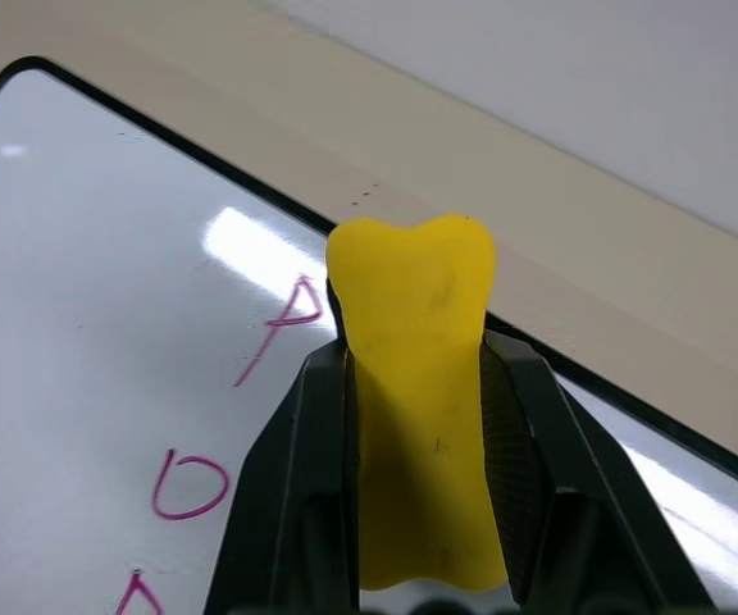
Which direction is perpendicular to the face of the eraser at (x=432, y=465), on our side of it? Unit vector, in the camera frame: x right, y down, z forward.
(0.03, -0.02, -1.00)

